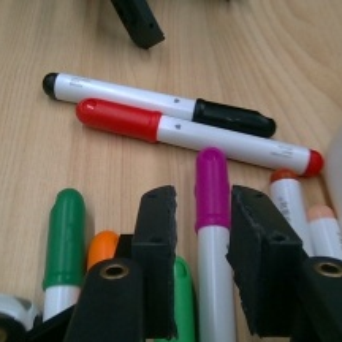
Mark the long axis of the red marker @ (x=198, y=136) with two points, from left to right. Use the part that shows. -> (x=76, y=109) and (x=322, y=164)
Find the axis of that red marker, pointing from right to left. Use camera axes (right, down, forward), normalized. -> x=-0.97, y=-0.22, z=0.05
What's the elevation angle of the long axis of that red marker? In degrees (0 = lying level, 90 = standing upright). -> 0°
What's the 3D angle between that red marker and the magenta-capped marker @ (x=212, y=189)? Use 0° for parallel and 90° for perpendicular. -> 81°
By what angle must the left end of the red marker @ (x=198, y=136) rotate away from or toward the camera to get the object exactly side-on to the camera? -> 0°
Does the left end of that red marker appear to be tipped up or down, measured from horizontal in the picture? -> Up
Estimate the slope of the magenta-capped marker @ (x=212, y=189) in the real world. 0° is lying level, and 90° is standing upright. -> 1°
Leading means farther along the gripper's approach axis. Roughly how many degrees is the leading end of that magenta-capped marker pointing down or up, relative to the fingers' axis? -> 42° up
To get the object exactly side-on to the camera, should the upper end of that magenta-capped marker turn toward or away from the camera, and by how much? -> Turn it 31° toward the camera
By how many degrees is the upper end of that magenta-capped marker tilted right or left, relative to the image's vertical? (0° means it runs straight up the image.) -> 0°
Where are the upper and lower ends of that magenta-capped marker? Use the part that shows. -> (x=212, y=147) and (x=212, y=230)
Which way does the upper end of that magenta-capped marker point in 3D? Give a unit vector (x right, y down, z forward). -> x=0.06, y=-0.83, z=0.55
